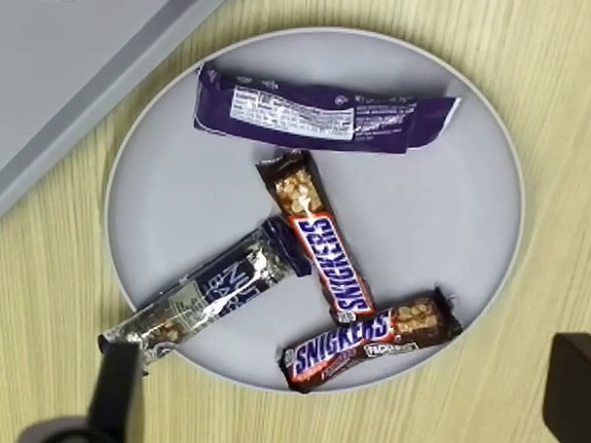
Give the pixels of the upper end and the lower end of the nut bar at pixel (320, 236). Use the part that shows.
(278, 154) and (362, 319)
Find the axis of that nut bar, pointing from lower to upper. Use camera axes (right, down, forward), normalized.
[-0.43, -0.82, -0.37]
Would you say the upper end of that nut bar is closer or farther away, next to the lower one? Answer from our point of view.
closer
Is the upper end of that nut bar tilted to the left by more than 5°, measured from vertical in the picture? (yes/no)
yes
